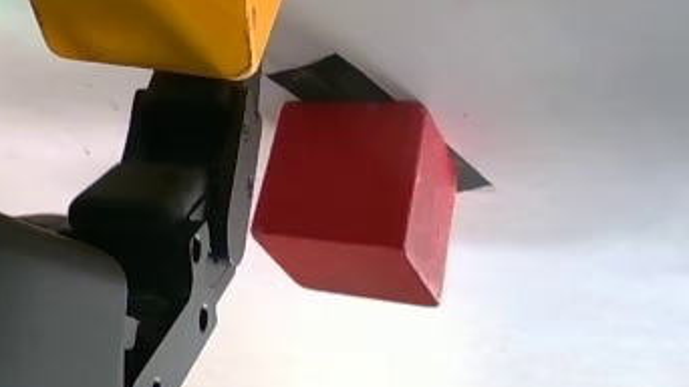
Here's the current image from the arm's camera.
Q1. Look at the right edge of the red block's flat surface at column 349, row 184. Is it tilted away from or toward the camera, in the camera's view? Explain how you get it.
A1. Normal (right, down, forward): x=-0.27, y=-0.45, z=-0.85
Result: toward the camera

